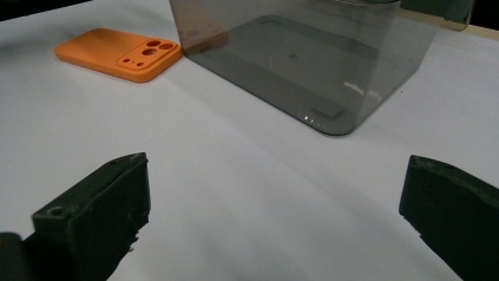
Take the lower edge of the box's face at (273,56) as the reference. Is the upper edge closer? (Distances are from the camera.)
yep
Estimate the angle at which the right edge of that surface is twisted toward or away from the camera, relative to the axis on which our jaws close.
toward by 45°
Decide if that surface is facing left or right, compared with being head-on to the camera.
left
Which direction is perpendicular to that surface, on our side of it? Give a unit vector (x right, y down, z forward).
[-0.70, 0.54, -0.46]
